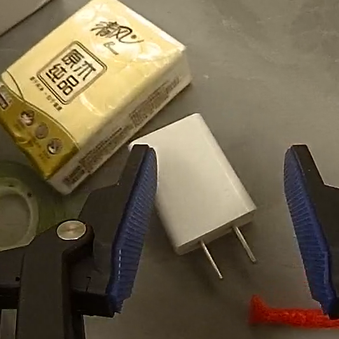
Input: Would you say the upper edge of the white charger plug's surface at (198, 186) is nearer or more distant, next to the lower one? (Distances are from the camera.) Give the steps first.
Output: Normal (right, down, forward): (-0.16, -0.30, -0.94)
Result: more distant
